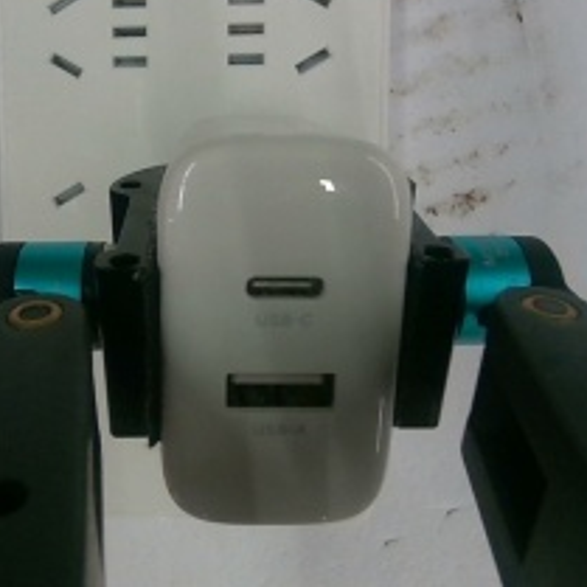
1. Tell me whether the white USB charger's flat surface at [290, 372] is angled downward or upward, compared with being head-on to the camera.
Down
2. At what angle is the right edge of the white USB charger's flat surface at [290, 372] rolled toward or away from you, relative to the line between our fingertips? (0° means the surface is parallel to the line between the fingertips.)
0°
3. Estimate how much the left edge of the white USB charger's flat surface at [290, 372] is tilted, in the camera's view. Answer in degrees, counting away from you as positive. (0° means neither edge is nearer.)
-8
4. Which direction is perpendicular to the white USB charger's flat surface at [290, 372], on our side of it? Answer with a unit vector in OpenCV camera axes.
(0.14, 0.29, -0.95)
